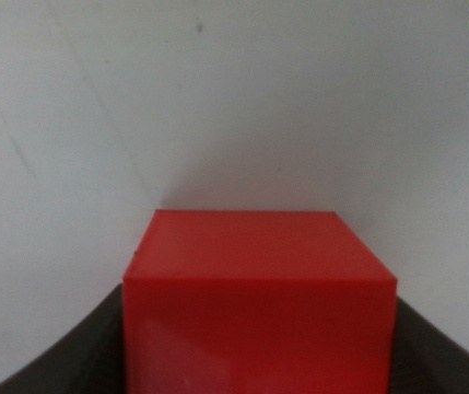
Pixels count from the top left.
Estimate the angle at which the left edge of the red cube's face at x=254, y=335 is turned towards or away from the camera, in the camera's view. Towards by 7°.
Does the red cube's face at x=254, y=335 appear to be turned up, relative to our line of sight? No.
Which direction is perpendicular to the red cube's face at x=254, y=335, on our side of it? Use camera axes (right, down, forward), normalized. (0.08, 0.24, -0.97)
